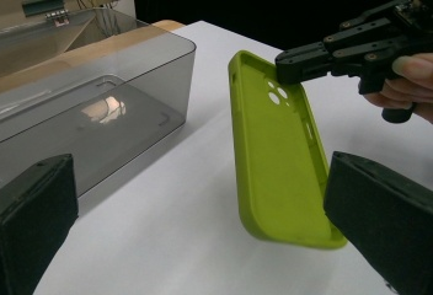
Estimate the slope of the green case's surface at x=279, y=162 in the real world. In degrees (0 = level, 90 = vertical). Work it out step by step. Normal (right, down, forward): [0.53, -0.48, -0.70]
Up: [0.17, -0.71, -0.68]
Result: 25 degrees
